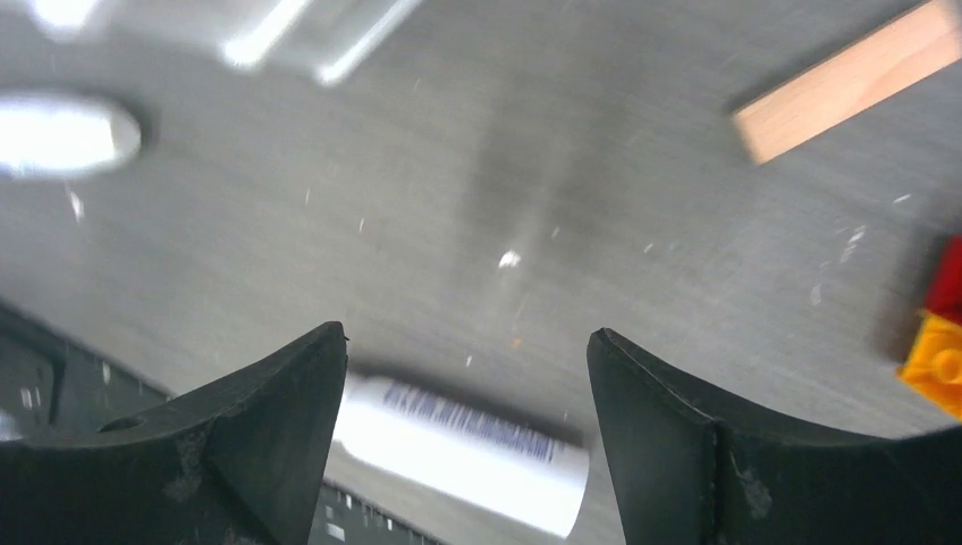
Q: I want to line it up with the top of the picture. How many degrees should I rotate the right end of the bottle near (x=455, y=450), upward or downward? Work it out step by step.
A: Ends: right (x=580, y=503); left (x=335, y=399)
Result: Turn it 23 deg upward.
